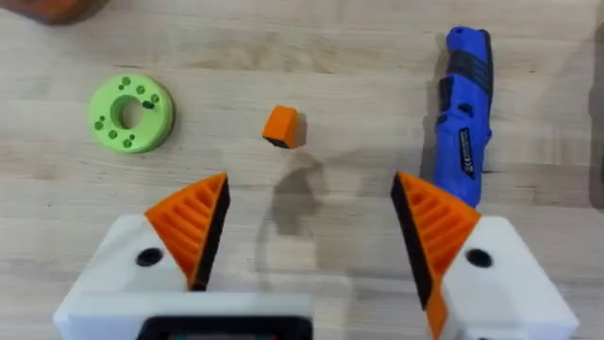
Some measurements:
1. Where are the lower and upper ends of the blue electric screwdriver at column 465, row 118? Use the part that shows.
column 455, row 204 and column 474, row 25
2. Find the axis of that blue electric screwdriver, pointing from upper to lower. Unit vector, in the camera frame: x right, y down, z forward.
[-0.15, 0.98, -0.09]
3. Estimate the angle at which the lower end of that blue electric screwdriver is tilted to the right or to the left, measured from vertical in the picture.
6° left
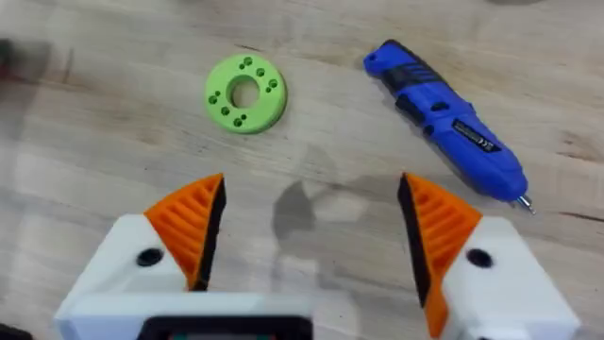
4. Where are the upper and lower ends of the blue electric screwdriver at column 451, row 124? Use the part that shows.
column 378, row 45 and column 533, row 213
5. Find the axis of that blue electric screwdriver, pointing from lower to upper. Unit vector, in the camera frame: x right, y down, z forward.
[-0.59, -0.78, 0.22]
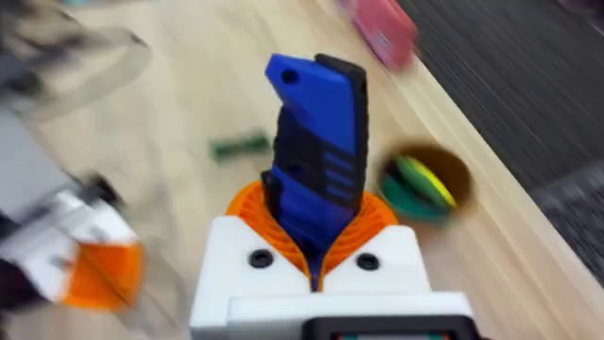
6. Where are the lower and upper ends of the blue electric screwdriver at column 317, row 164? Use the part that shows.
column 309, row 273 and column 326, row 55
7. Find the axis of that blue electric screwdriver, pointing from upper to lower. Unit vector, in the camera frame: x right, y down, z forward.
[-0.05, 0.91, 0.40]
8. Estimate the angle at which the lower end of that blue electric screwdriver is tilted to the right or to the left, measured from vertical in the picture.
4° left
